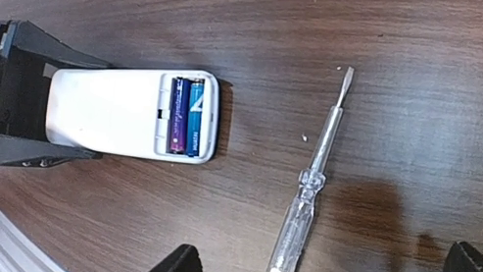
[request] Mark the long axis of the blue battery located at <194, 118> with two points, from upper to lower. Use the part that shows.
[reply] <198, 80> and <191, 156>
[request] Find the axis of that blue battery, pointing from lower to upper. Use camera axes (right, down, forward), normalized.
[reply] x=0.07, y=-1.00, z=0.04
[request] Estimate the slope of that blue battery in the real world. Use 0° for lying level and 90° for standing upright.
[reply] 3 deg
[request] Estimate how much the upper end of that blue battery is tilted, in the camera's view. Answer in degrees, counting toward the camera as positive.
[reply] -4
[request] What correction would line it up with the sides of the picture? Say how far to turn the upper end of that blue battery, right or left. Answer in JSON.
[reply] {"turn": "left", "degrees": 5}
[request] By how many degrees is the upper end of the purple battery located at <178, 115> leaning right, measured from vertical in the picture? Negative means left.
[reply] 5
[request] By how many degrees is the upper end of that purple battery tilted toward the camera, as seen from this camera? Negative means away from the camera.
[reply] -5
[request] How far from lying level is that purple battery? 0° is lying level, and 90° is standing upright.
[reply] 3 deg
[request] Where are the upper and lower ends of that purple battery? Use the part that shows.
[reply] <182, 78> and <175, 153>
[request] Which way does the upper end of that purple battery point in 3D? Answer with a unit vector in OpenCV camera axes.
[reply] x=0.07, y=-1.00, z=0.04
